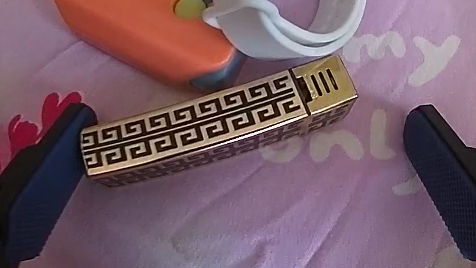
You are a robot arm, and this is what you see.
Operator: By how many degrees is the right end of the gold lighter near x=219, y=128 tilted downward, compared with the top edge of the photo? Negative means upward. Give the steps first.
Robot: Ends: right x=352, y=81; left x=83, y=163
Result: -17
